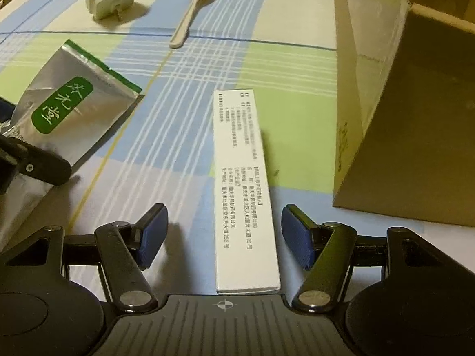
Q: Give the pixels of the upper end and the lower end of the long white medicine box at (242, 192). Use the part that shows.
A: (233, 88) and (251, 295)
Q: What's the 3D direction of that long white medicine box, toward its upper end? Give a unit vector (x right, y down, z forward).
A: x=-0.07, y=-0.87, z=0.49
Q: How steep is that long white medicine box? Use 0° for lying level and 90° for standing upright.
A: 3 deg
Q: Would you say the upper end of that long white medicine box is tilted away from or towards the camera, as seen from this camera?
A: Away
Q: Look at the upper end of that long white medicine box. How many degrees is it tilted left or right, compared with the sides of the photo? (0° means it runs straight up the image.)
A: 5 deg left
